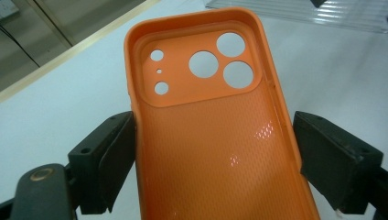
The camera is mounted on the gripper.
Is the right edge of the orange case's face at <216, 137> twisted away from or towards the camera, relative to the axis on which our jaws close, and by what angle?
towards the camera by 2 degrees
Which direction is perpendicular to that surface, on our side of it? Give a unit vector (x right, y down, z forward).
[-0.03, -0.26, -0.96]
